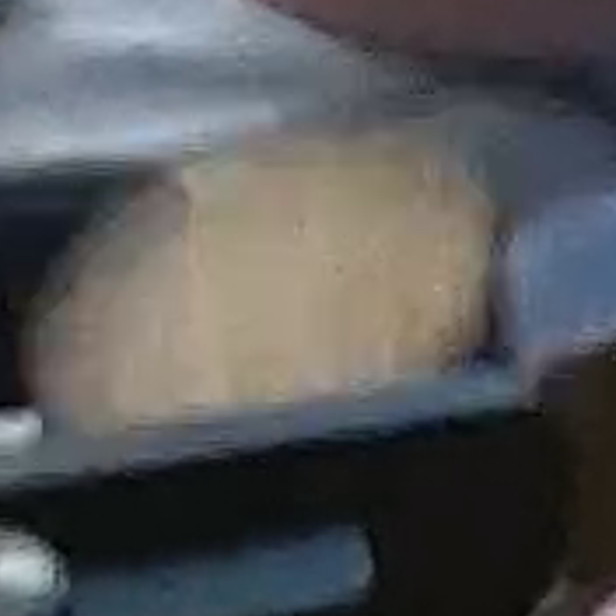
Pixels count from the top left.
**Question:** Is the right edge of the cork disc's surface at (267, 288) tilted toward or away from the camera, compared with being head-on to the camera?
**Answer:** toward

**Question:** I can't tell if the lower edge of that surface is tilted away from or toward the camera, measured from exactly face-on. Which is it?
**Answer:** toward

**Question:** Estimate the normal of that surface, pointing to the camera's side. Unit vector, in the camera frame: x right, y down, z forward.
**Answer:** (-0.28, -0.74, -0.61)

